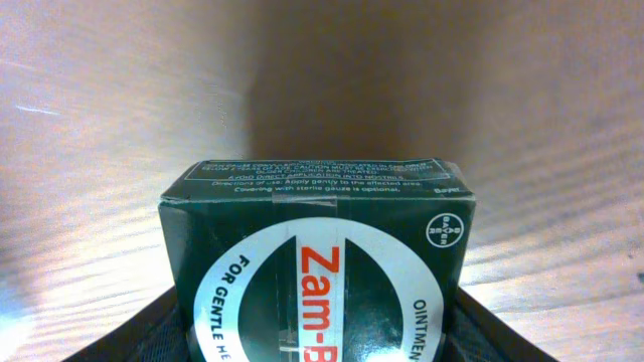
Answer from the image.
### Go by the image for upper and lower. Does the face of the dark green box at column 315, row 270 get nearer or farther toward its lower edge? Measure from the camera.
Farther.

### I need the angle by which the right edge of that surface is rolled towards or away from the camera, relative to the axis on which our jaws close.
Away by 1°.

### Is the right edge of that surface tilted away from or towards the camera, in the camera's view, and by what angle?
0°.

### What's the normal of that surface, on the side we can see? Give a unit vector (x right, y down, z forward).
[0.02, 0.34, -0.94]

